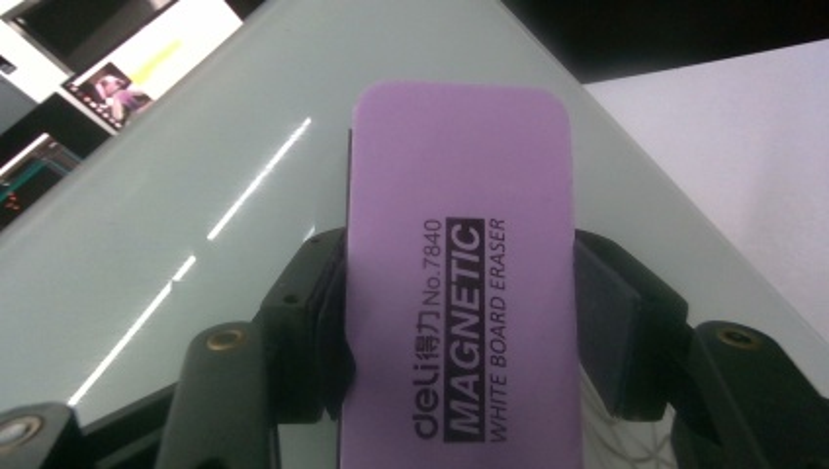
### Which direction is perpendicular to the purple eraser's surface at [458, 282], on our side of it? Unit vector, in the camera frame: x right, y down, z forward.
[0.10, -0.08, -0.99]

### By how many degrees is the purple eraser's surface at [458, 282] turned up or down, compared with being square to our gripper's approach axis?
Up by 22 degrees.

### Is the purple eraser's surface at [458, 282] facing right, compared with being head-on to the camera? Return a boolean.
True

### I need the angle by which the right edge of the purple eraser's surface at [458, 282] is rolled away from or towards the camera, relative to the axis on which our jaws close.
Away from the camera by 6 degrees.

